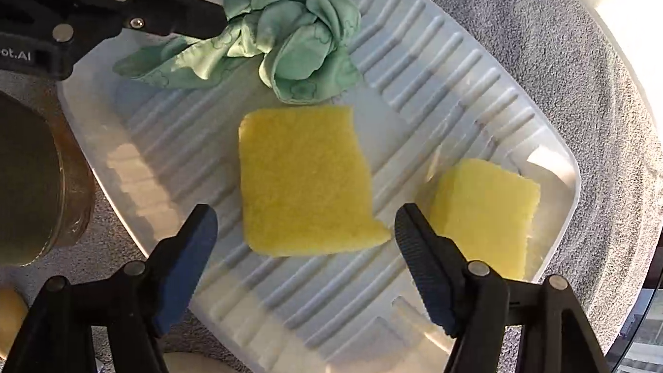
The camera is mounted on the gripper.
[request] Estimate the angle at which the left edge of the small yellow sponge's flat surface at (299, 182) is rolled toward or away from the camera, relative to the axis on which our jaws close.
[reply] Away from the camera by 4°
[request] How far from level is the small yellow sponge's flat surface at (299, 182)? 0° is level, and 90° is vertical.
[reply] 17°
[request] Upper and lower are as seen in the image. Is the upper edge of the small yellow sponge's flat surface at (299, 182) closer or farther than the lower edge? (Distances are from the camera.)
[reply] Farther
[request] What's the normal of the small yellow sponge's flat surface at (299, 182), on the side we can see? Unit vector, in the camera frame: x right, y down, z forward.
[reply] [0.01, -0.38, -0.93]
